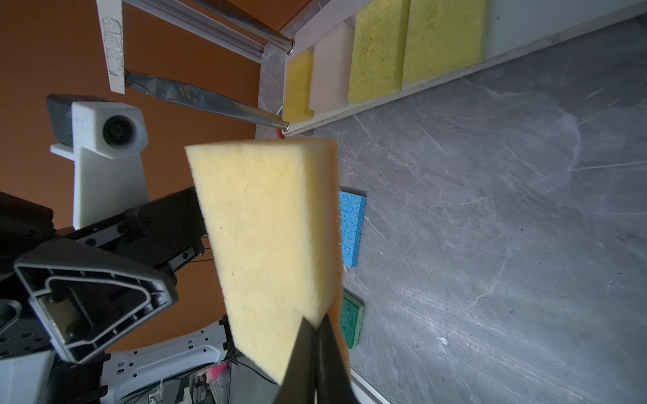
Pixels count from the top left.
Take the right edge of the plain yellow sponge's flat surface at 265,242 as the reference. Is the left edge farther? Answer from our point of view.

yes

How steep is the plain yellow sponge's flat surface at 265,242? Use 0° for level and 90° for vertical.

24°

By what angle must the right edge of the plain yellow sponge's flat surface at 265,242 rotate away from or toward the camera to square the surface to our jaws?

turn it 36° away from the camera

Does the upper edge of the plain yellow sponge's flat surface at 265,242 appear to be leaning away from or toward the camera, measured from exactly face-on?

toward

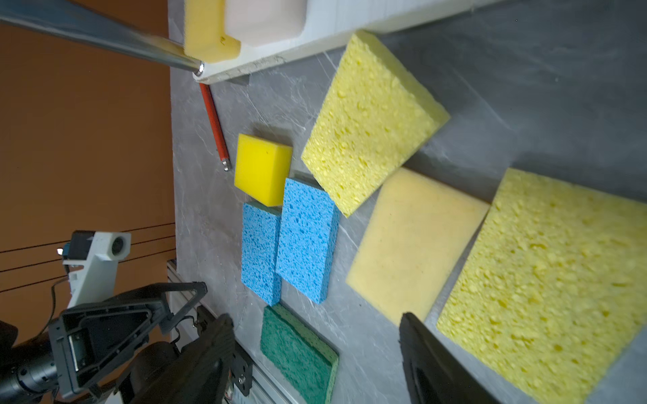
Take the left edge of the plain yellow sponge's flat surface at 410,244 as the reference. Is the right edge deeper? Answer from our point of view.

no

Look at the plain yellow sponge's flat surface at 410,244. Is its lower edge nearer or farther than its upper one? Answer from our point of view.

farther

